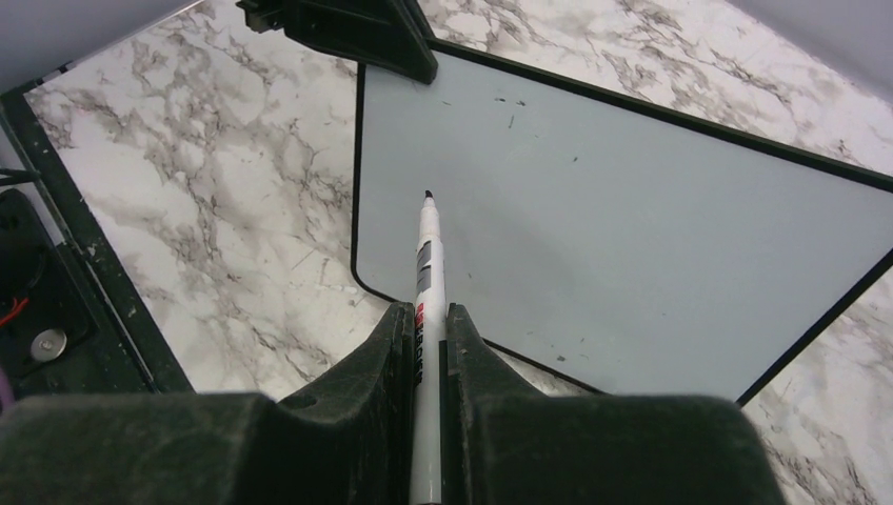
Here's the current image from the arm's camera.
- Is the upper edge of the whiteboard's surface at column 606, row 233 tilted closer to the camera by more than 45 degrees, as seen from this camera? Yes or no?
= no
